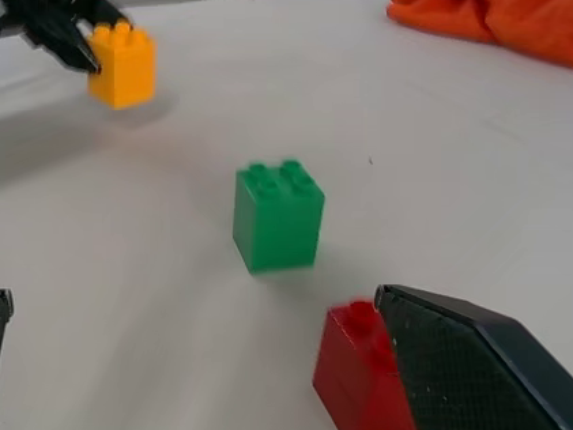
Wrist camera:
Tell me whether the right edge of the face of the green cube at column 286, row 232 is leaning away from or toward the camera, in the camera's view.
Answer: away from the camera
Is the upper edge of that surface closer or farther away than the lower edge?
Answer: closer
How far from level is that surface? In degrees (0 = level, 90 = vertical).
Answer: 88°
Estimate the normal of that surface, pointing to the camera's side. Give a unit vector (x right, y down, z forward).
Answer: x=0.32, y=0.51, z=-0.79
